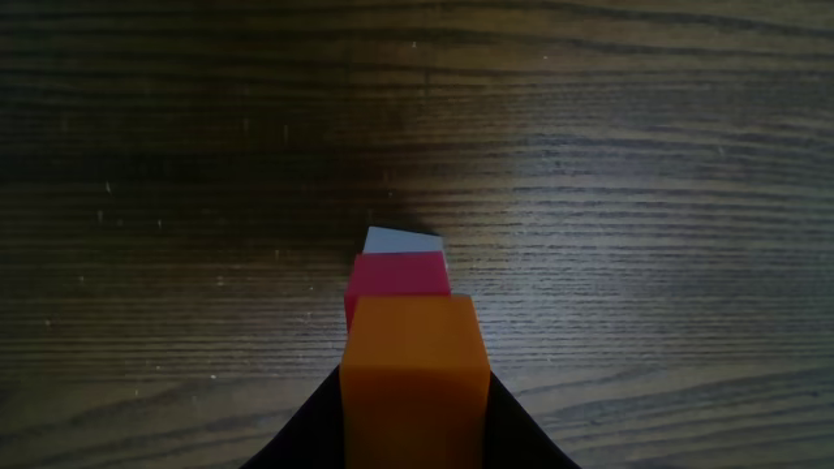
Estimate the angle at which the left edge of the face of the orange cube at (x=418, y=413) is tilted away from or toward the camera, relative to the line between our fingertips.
Toward by 4°
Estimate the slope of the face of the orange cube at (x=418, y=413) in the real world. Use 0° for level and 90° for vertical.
5°
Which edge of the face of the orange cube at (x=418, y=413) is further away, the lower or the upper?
Lower
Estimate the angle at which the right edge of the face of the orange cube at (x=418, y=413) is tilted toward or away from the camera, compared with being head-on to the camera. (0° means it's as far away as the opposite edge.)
Away by 1°
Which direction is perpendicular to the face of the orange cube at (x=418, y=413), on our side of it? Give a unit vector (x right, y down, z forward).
(0.02, 0.21, -0.98)
